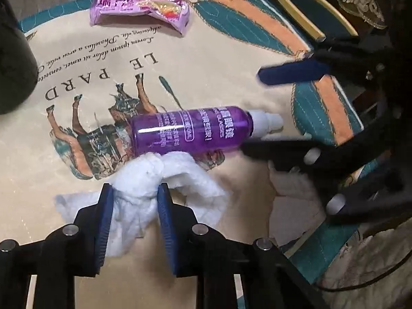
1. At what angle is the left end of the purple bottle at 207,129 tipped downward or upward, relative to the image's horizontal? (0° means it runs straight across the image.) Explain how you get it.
Ends: left 131,138; right 282,121
Result: Downward by 6°
